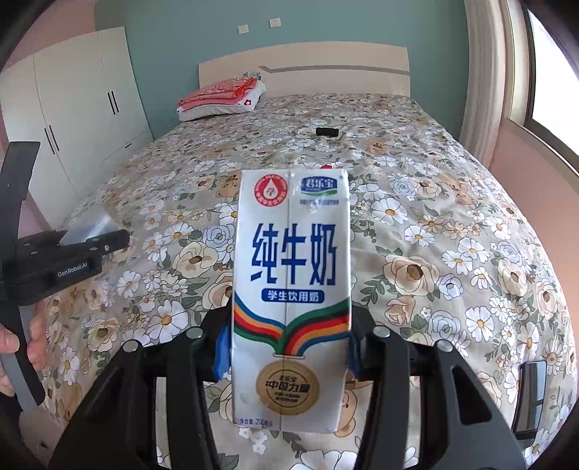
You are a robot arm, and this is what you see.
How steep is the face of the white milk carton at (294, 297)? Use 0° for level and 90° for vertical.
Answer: 35°.
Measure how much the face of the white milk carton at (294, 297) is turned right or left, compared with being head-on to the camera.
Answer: Left by 5°.
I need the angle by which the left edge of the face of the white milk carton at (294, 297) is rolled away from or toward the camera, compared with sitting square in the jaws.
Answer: Away from the camera by 7°.
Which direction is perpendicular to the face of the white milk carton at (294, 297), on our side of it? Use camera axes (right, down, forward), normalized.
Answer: [-0.11, -0.21, -0.97]
